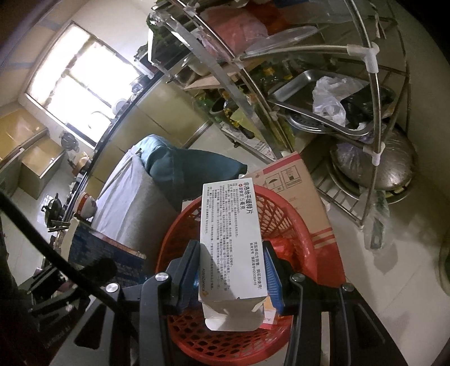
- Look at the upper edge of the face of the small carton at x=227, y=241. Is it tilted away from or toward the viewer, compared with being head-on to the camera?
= Away.
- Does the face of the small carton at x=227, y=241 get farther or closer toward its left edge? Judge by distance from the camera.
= Farther.
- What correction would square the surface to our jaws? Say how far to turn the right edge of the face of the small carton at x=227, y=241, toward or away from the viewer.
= Turn it away from the viewer by 11°.
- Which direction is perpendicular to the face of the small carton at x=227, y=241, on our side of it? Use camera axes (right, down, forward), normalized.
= [-0.20, -0.68, -0.71]
